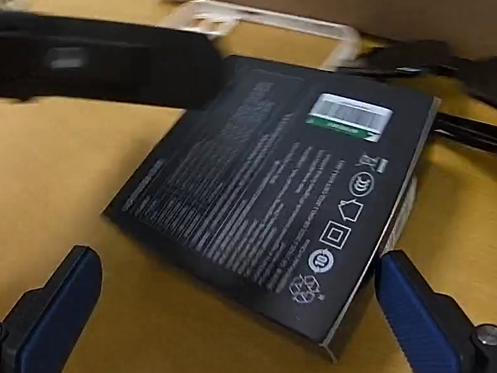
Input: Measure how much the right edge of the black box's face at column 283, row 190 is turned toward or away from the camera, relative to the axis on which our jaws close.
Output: 19° toward the camera
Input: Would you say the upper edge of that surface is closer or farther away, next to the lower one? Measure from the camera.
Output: Farther away
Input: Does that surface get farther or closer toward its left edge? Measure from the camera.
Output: Farther
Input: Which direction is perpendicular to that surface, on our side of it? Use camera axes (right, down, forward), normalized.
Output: (-0.30, -0.50, -0.81)
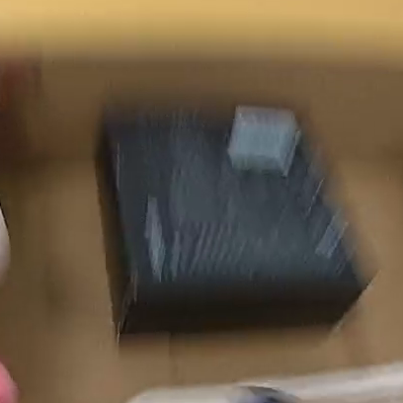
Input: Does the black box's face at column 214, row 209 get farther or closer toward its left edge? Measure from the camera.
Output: Closer
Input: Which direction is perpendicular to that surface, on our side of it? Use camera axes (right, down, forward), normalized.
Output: (0.25, -0.66, -0.71)
